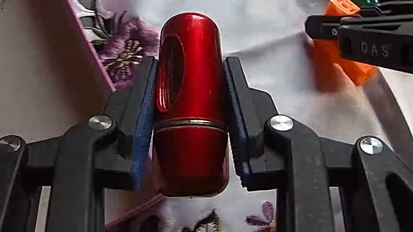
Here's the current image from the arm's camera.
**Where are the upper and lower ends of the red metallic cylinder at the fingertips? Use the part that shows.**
[191, 12] and [190, 196]

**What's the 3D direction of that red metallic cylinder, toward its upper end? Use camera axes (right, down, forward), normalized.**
x=-0.02, y=-0.96, z=0.29

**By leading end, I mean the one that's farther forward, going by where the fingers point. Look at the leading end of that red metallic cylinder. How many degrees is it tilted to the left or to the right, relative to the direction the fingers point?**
1 degree to the right

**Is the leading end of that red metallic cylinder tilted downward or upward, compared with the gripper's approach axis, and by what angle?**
33 degrees upward

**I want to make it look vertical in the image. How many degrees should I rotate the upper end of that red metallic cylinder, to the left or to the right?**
0 degrees

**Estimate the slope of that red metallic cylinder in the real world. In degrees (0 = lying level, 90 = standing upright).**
2 degrees

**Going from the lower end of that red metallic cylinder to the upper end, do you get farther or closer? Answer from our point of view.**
farther

